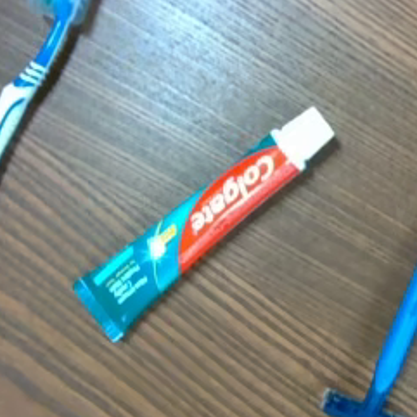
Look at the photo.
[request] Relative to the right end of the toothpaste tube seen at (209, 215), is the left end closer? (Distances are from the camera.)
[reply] No.
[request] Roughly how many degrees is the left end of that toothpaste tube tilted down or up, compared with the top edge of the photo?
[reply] 40° down.
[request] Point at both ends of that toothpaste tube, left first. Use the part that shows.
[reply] (88, 316) and (323, 119)
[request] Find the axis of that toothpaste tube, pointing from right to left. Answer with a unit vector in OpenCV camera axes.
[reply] x=-0.73, y=0.63, z=0.28
